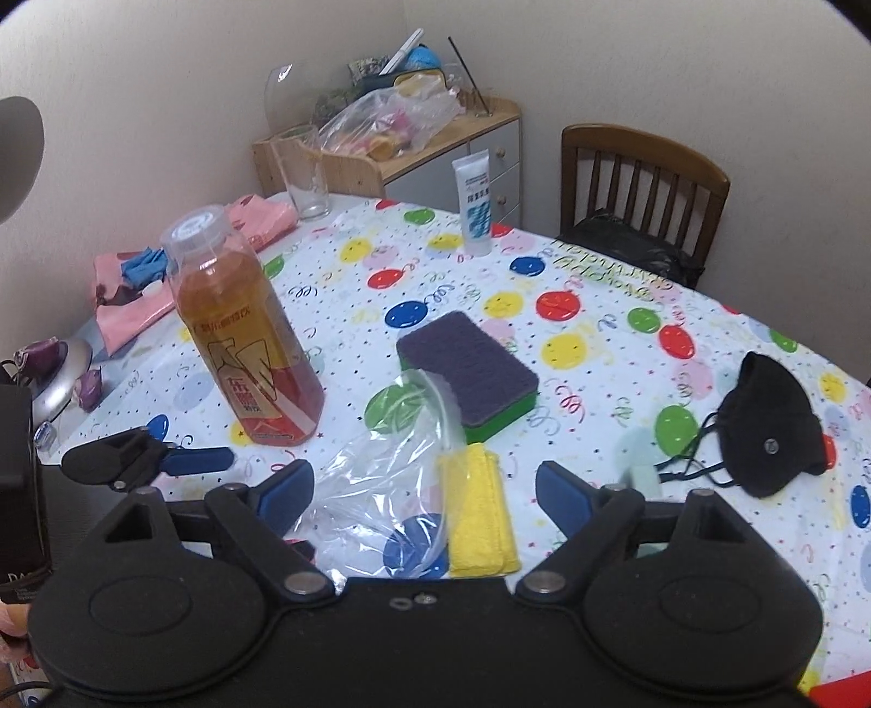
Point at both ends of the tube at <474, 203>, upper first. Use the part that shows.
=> <470, 150> and <478, 256>
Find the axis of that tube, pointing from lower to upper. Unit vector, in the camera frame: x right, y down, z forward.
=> x=-0.11, y=-0.77, z=-0.63
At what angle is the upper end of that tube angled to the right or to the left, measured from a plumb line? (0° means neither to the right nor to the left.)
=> Left by 1°
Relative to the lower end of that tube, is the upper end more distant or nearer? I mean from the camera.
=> Nearer
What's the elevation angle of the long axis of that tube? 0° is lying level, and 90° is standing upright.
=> 84°
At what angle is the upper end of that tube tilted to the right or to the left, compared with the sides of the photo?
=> Left by 4°
